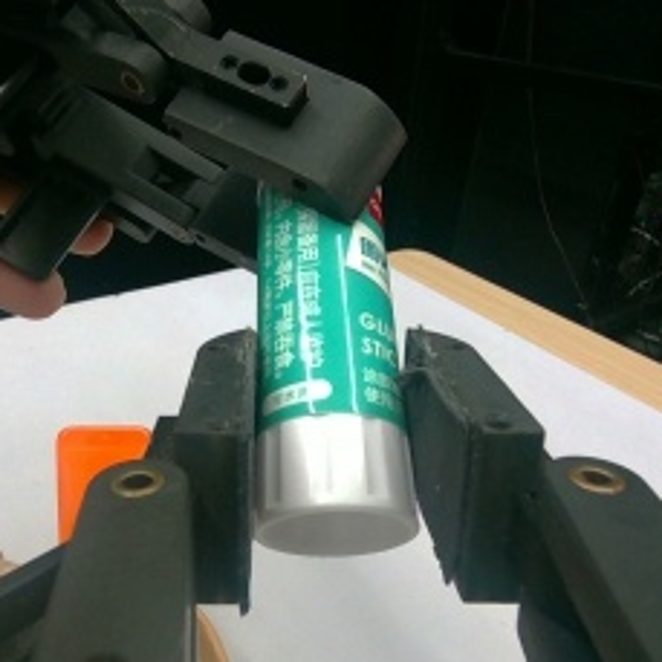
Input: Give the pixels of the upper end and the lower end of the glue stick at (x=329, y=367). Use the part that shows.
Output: (x=316, y=183) and (x=342, y=555)
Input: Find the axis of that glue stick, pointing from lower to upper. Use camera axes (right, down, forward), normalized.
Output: (-0.07, -0.88, 0.47)
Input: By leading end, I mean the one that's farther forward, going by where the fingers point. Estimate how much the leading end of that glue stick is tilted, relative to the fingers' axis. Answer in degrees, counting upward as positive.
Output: 45
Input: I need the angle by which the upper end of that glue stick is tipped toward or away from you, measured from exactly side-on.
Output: away from me by 27°
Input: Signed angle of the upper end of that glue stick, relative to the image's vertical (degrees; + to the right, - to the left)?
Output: -4
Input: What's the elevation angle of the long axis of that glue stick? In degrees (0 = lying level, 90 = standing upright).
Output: 33°
